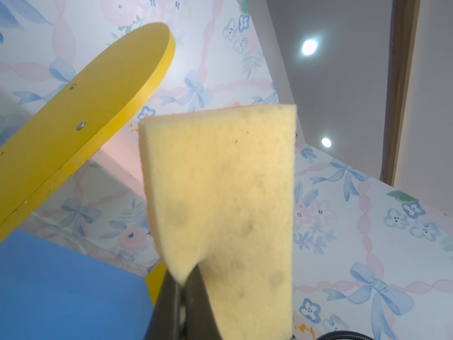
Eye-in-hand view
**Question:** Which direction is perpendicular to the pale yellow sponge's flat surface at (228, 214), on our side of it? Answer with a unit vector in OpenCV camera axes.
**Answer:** x=0.48, y=0.23, z=-0.84

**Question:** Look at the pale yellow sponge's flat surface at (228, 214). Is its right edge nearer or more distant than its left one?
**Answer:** more distant

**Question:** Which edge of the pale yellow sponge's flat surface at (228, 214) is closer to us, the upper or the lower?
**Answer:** the upper edge

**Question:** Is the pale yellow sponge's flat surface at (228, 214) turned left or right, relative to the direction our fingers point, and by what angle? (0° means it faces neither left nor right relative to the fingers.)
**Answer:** 18 degrees right

